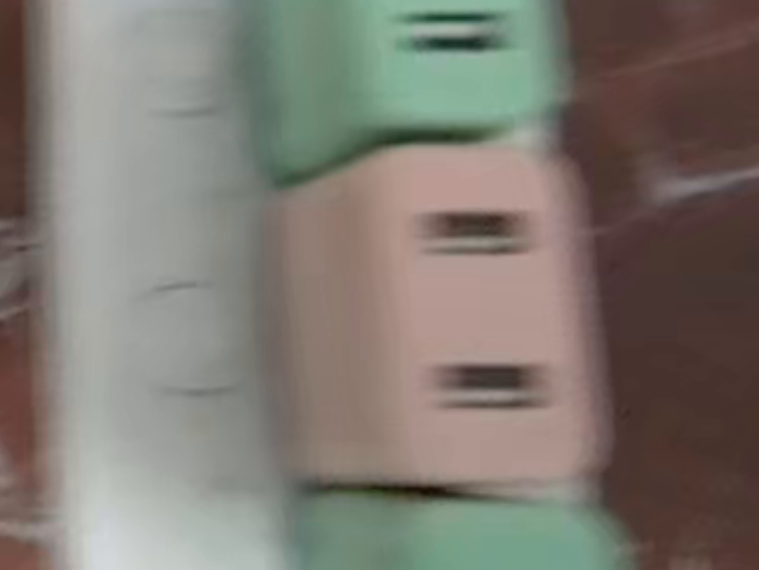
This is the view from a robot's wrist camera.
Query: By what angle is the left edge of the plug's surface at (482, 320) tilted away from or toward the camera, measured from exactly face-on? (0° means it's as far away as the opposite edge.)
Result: 25° toward.
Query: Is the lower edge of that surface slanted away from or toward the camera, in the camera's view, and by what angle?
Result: 6° toward.
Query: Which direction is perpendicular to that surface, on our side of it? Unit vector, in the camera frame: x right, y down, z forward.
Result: x=0.37, y=-0.10, z=-0.92
